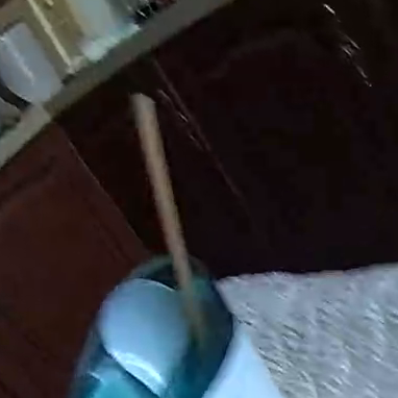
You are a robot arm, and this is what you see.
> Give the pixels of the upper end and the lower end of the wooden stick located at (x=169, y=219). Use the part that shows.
(x=142, y=91) and (x=203, y=347)
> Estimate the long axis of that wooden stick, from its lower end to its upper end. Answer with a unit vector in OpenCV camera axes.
(-0.26, -0.96, 0.08)
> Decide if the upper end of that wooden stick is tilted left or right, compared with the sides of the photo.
left
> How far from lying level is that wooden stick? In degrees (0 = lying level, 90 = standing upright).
62 deg
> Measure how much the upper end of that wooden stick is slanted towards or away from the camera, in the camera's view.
4 deg away from the camera
